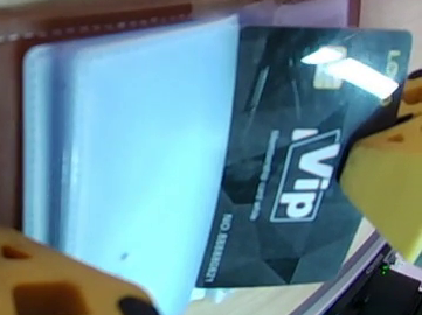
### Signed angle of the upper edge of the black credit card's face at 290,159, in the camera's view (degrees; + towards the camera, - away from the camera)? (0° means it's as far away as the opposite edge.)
25

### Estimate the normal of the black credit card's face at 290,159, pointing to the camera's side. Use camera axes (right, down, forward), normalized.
[0.06, 0.40, -0.92]

